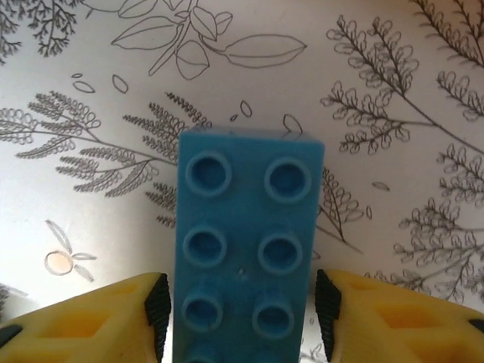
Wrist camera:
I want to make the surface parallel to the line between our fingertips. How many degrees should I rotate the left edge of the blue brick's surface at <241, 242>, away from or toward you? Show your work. Normal (right, down, forward): (-0.03, 0.23, -0.97)
Line between the fingertips: (1.00, -0.02, 0.01)
Result: Turn it 3° toward me.
